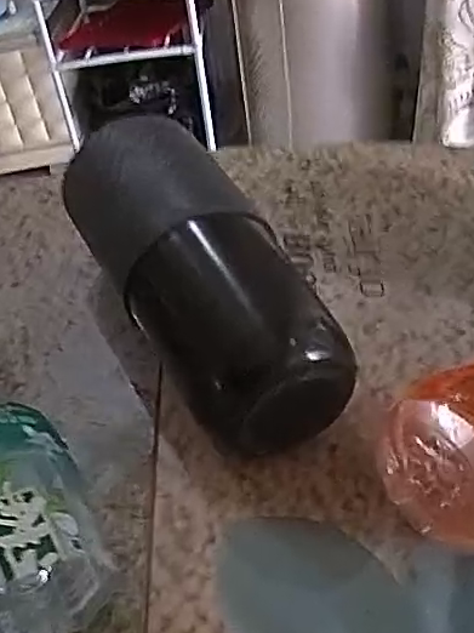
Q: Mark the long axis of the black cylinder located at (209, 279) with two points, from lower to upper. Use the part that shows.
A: (312, 439) and (99, 125)
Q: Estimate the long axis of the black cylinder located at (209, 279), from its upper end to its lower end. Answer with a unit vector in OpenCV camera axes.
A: (0.45, 0.71, -0.54)
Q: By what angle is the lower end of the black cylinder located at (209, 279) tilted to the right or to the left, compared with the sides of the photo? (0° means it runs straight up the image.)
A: 34 degrees right
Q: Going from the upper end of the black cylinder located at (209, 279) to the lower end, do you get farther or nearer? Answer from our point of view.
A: Nearer
